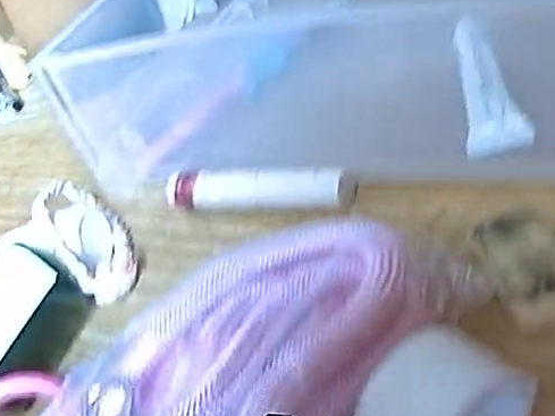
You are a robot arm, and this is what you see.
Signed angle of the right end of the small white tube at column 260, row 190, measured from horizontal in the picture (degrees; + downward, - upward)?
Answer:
-1
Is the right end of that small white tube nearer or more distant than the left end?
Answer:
Nearer.
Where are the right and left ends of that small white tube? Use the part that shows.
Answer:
column 354, row 189 and column 167, row 192
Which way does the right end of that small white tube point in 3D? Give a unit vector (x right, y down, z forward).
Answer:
x=0.84, y=0.00, z=-0.55
